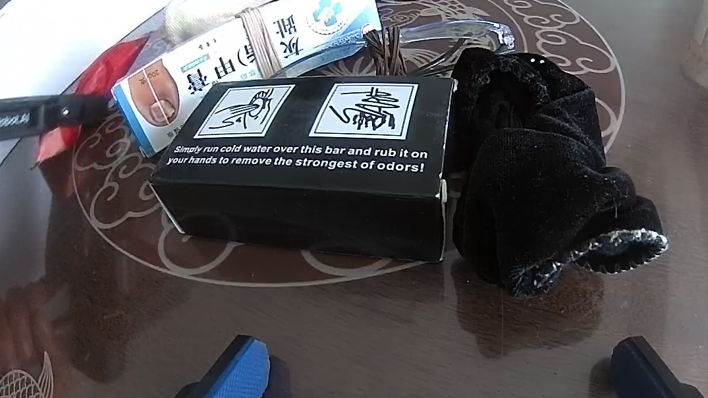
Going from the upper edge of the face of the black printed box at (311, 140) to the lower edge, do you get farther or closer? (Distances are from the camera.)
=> closer
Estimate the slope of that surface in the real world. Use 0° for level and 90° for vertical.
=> 1 degree
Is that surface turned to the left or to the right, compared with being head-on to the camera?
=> to the left
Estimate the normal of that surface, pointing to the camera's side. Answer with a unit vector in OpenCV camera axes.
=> x=-0.17, y=-0.61, z=-0.77
